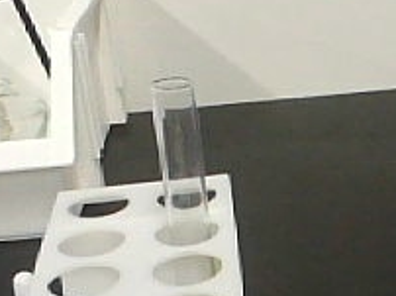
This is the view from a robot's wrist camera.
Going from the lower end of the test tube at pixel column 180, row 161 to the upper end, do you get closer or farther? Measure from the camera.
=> closer
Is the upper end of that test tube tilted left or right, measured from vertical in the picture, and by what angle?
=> 6° left
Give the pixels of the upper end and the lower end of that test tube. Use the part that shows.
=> column 171, row 77 and column 189, row 244
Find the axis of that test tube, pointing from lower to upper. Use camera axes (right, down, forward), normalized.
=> (-0.08, -0.86, -0.50)
